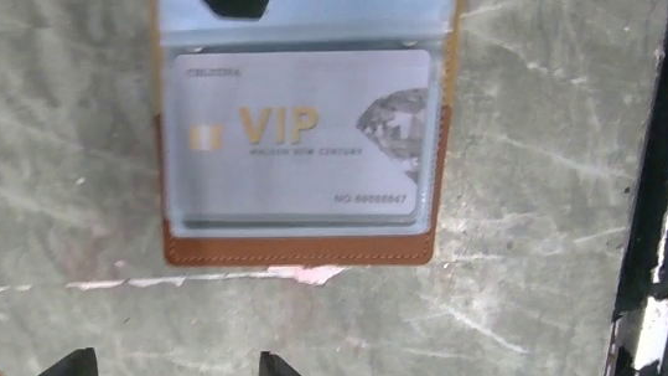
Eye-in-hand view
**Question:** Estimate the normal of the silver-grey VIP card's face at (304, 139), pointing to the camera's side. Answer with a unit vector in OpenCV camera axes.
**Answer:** x=0.12, y=0.12, z=-0.99

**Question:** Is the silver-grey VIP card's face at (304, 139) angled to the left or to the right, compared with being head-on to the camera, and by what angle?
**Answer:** 4 degrees right

